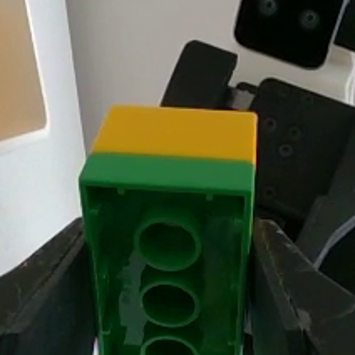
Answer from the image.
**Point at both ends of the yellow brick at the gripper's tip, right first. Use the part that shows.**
(256, 136) and (93, 127)

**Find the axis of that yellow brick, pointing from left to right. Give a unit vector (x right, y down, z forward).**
x=1.00, y=0.06, z=-0.07

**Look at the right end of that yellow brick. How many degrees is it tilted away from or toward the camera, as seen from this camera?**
toward the camera by 4 degrees

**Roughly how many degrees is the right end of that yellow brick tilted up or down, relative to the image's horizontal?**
down by 3 degrees

